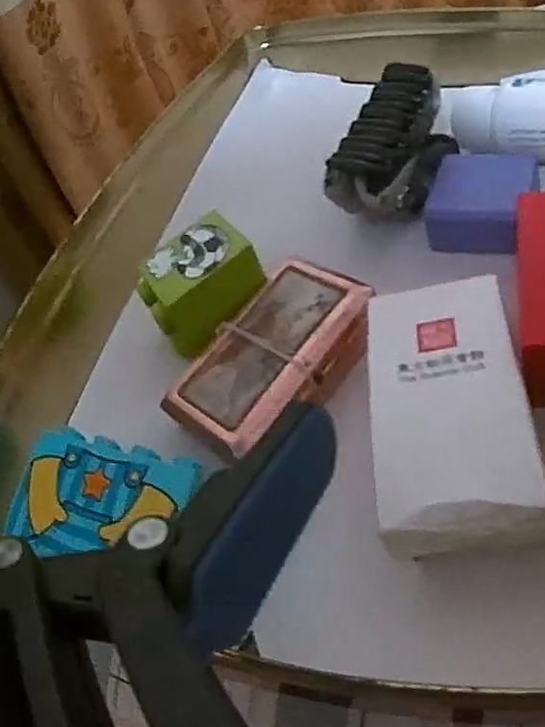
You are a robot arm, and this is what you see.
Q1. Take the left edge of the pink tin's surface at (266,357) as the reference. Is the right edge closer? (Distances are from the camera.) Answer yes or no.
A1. yes

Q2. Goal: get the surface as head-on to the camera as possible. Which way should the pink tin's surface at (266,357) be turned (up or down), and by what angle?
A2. turn it 39 degrees down

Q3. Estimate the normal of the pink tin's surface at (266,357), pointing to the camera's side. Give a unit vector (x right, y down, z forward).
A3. [-0.35, -0.58, -0.73]

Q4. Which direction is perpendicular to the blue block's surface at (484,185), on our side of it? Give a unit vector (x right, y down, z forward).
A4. [-0.39, -0.56, -0.73]

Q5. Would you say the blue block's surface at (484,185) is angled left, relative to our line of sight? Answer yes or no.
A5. yes

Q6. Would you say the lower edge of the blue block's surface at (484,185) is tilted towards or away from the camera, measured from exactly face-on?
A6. towards the camera

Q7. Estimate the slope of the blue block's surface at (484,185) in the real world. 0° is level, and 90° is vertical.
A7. 4 degrees

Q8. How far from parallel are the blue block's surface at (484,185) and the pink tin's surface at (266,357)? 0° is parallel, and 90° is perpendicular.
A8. 3 degrees

